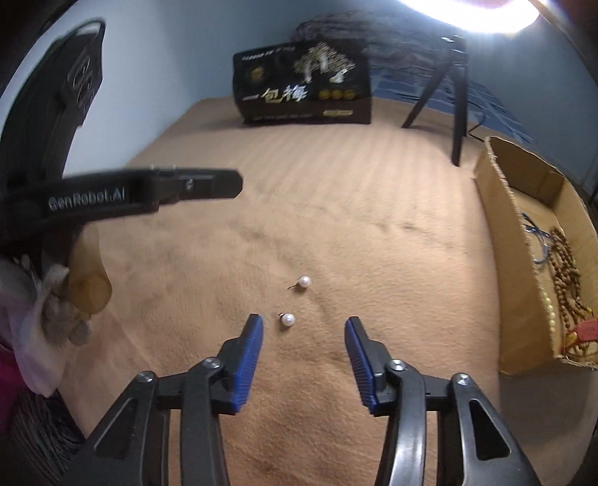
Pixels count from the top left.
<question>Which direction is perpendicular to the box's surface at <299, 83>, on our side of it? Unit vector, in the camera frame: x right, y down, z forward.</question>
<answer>(-0.22, 0.49, -0.84)</answer>
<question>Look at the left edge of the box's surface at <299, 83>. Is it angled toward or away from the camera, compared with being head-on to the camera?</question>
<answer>Away.</answer>
